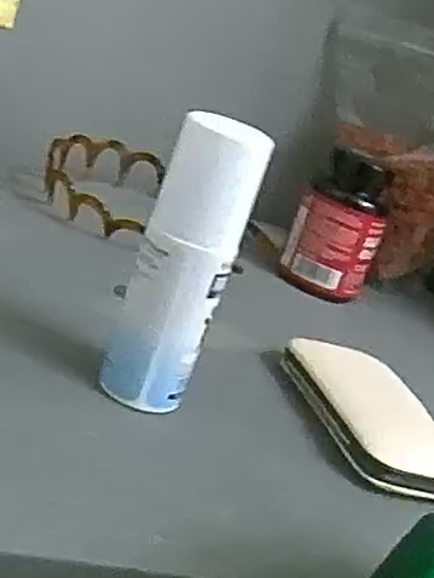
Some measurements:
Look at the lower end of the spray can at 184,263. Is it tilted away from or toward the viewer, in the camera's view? Away
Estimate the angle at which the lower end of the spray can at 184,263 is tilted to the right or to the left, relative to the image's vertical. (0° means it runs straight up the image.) 19 deg left
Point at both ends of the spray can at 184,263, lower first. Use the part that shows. 134,408 and 234,119
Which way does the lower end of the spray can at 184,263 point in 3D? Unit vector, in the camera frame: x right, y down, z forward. (-0.34, 0.90, 0.29)
